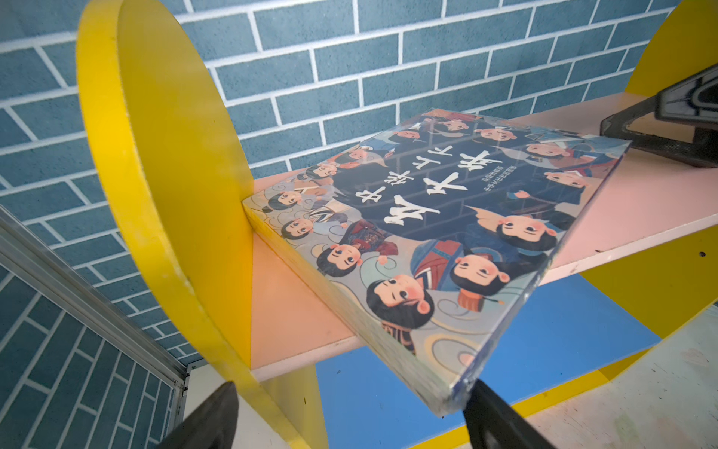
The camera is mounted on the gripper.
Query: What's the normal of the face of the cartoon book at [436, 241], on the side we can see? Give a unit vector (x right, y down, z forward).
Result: x=-0.13, y=-0.81, z=-0.57
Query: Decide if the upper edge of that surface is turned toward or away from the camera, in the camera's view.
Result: away
